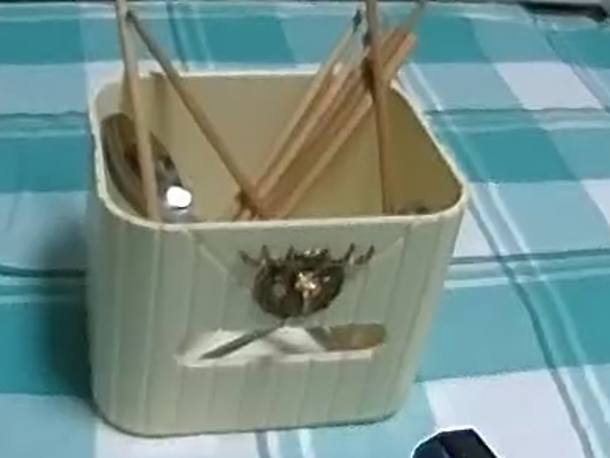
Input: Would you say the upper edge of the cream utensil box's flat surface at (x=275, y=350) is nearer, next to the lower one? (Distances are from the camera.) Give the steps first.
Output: Normal (right, down, forward): (0.23, 0.61, -0.76)
Result: yep
